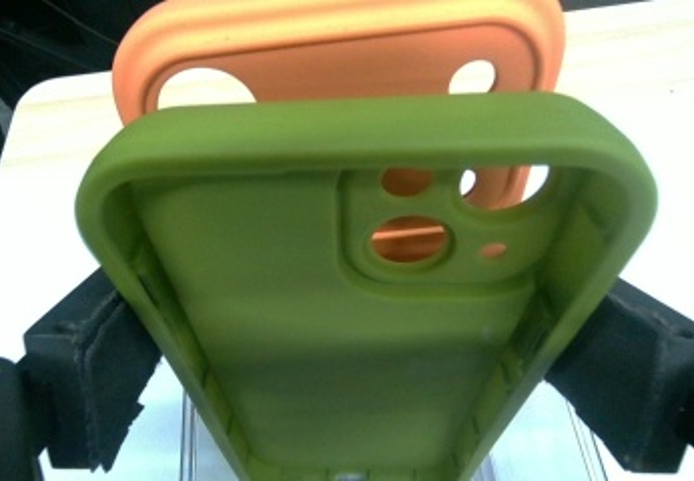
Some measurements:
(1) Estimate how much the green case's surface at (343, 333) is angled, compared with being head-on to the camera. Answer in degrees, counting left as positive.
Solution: -4
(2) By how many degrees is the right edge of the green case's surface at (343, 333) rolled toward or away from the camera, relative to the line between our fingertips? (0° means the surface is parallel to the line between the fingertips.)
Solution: Toward by 1 deg.
